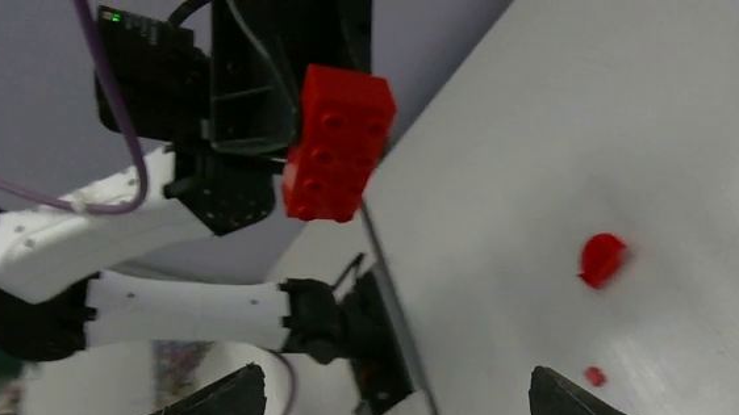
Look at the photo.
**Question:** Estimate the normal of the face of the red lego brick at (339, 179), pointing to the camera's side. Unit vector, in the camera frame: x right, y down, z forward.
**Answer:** [0.08, 0.67, -0.74]

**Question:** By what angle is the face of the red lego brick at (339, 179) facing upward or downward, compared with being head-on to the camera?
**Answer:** Down by 39°

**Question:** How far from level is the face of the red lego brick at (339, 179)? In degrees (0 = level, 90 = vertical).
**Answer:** 83°

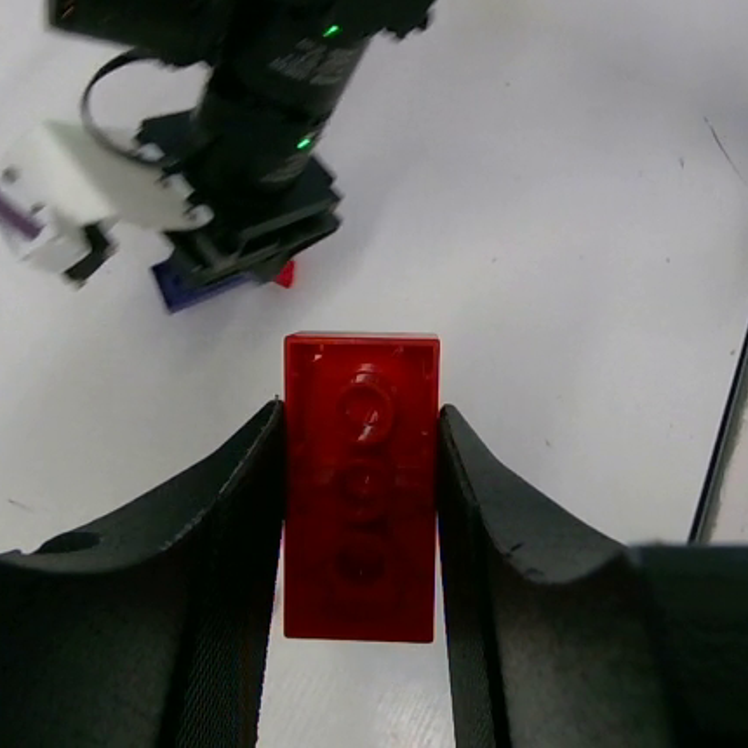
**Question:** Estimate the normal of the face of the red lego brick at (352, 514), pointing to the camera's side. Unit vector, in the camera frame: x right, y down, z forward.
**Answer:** [0.07, 0.01, -1.00]

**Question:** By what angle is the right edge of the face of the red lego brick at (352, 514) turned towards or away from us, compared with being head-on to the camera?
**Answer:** Away by 2°

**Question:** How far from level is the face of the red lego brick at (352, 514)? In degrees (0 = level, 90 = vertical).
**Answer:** 19°

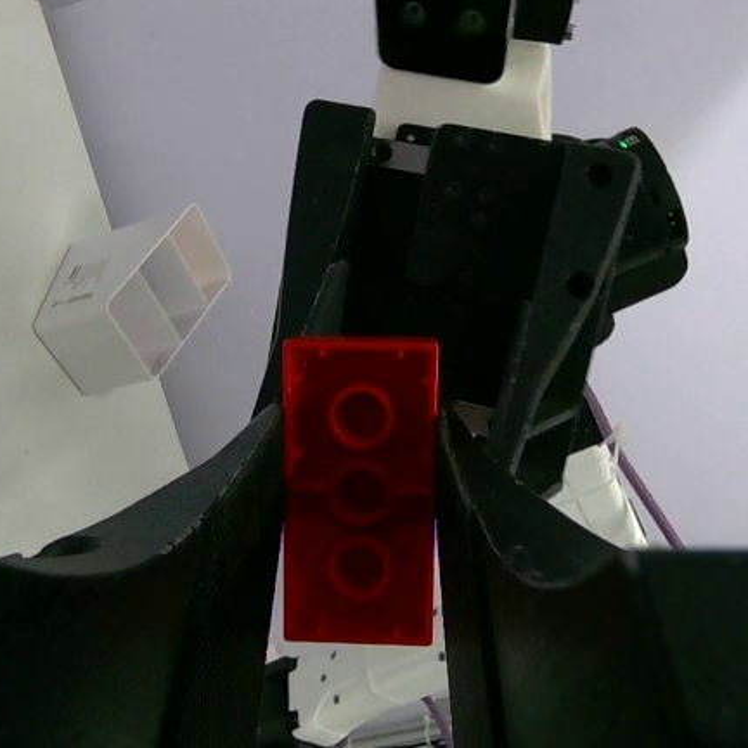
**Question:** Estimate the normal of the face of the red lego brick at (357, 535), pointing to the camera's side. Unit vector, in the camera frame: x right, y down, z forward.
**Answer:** [0.05, 0.13, -0.99]

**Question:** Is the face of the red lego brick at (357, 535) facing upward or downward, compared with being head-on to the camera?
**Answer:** Down

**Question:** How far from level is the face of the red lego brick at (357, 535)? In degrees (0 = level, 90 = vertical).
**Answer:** 83°

